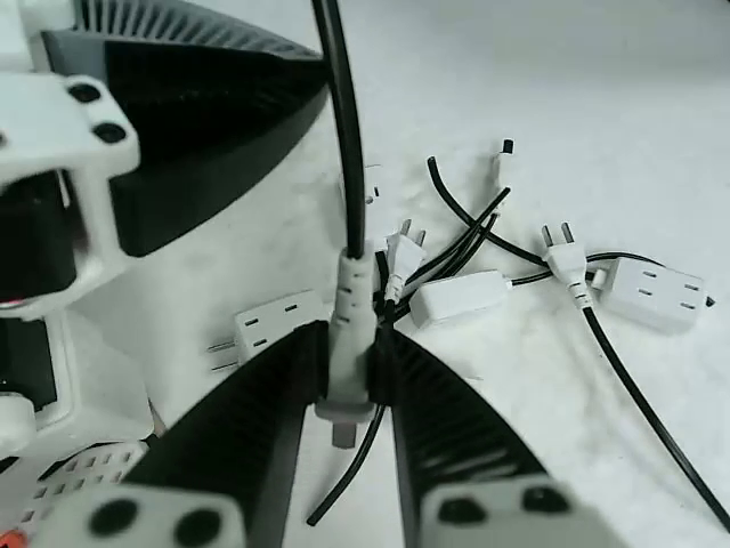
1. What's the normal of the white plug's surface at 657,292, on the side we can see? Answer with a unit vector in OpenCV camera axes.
x=-0.12, y=-0.43, z=-0.90
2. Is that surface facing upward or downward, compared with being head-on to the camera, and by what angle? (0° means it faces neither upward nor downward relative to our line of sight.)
Upward by 25°
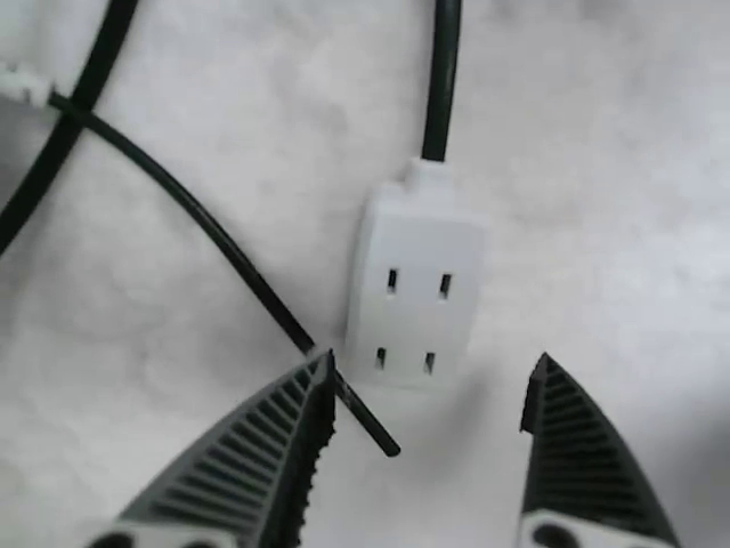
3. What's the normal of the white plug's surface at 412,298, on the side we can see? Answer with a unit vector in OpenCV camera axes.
x=0.03, y=0.46, z=-0.89
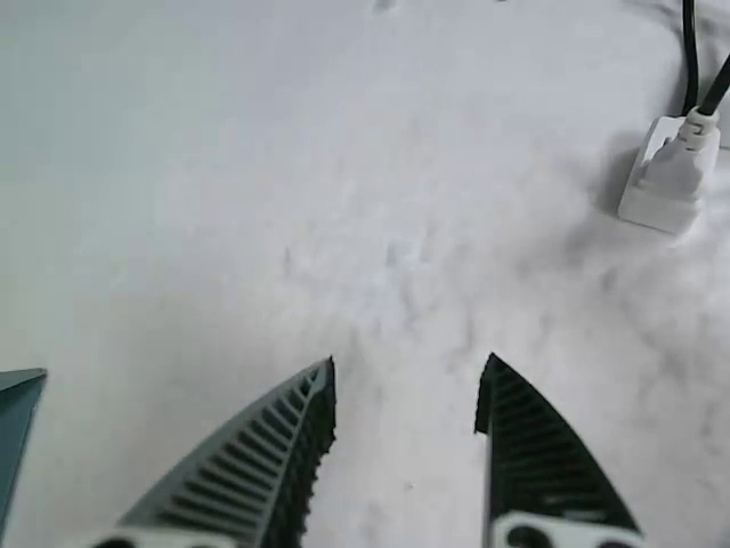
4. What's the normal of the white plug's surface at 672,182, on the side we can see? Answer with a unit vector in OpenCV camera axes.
x=-0.46, y=0.74, z=-0.50
